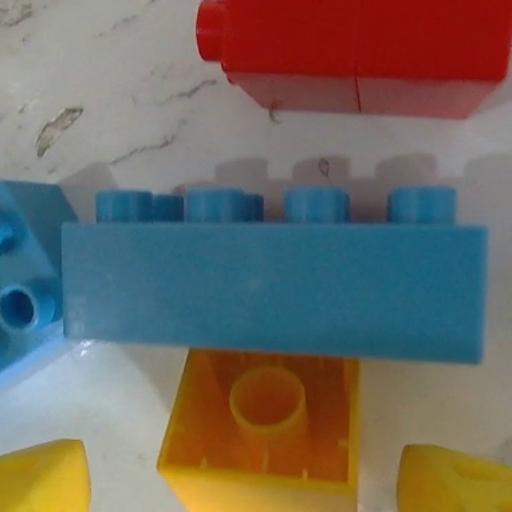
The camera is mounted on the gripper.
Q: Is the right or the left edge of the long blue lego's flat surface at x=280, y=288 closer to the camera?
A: right
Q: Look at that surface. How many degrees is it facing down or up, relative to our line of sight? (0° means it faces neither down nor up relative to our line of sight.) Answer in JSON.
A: {"direction": "down", "degrees": 8}
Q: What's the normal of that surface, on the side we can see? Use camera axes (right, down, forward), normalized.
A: [-0.20, 0.07, -0.98]
